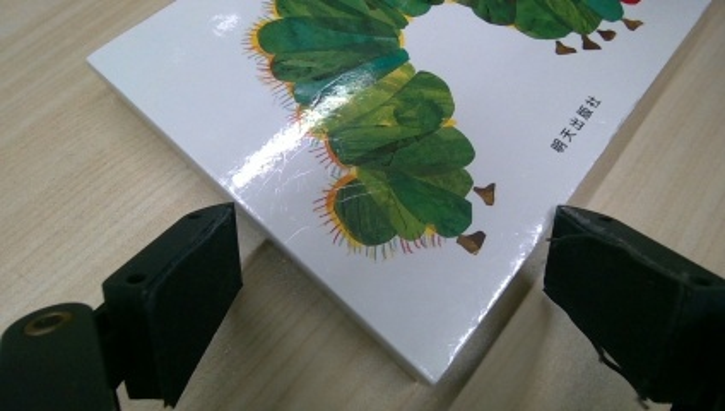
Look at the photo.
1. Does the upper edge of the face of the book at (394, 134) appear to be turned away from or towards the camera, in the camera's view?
Away
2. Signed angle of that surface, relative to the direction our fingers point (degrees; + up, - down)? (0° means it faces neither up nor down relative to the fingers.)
38
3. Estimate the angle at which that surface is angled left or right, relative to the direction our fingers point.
4 deg right
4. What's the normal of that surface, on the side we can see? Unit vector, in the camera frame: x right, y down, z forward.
[0.06, -0.34, -0.94]
